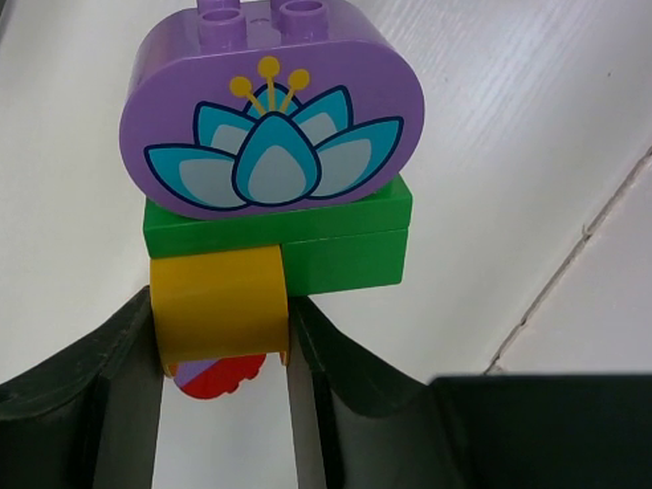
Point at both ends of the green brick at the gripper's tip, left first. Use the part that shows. x=145, y=244 and x=413, y=211
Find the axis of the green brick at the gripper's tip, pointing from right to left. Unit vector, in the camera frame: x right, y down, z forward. [-0.98, 0.12, -0.14]
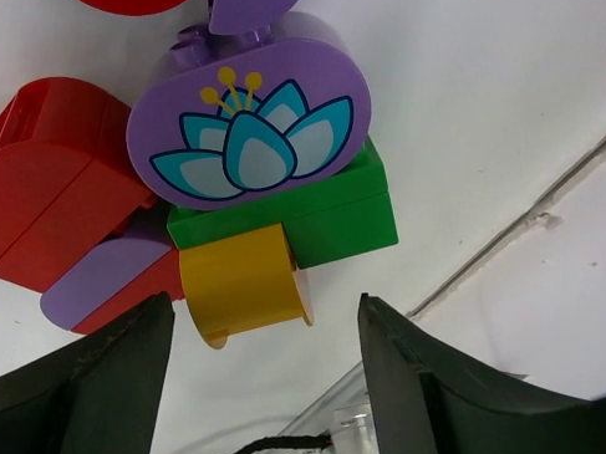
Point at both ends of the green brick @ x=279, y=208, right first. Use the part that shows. x=387, y=178 and x=171, y=239
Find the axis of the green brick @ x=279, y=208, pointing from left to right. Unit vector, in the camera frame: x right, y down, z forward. [0.96, -0.26, -0.07]
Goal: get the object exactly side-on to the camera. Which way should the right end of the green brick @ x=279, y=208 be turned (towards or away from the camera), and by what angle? turn it 6 deg away from the camera
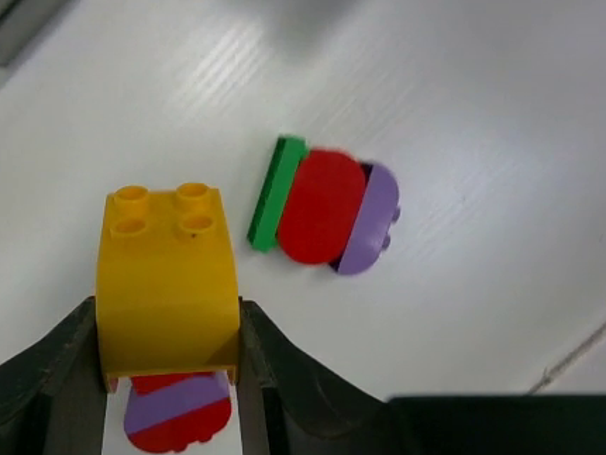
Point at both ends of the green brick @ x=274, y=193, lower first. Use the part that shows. x=257, y=250 and x=292, y=135
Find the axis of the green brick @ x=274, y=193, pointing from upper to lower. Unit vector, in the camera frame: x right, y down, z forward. [-0.29, 0.96, 0.01]
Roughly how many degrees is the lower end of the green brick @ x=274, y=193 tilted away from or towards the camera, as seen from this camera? 2 deg towards the camera
